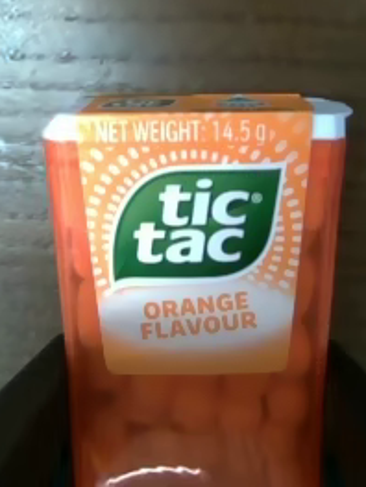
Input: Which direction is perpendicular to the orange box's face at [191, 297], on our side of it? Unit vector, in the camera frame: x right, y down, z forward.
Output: (0.01, 0.30, -0.95)
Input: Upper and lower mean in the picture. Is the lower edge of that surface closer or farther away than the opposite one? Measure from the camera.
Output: farther away
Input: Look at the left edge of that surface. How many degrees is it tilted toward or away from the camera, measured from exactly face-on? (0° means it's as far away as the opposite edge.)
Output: 1° toward
